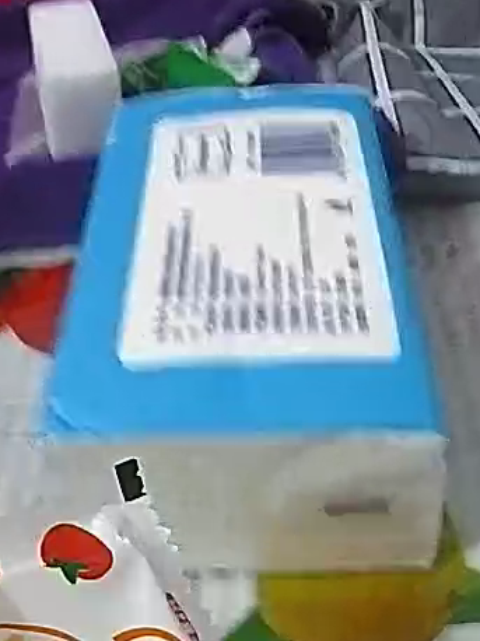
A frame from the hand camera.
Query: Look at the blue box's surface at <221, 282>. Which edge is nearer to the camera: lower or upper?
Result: Lower
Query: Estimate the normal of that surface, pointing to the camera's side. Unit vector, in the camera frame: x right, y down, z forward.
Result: x=-0.08, y=-0.74, z=-0.67
